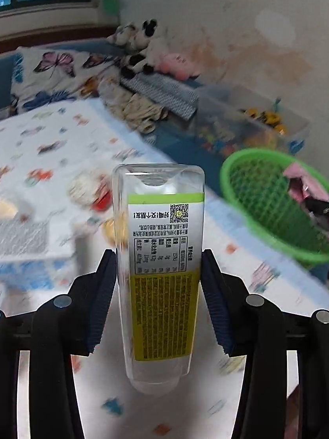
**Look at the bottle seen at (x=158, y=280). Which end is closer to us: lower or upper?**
The upper end

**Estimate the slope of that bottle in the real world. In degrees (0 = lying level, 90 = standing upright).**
51°

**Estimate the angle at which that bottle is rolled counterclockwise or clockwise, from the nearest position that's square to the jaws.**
0°

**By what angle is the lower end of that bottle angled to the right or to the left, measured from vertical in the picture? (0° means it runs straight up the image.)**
0°

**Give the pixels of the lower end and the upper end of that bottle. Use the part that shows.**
(x=157, y=394) and (x=158, y=163)

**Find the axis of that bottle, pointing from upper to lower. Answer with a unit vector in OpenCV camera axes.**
[-0.01, 0.99, 0.17]

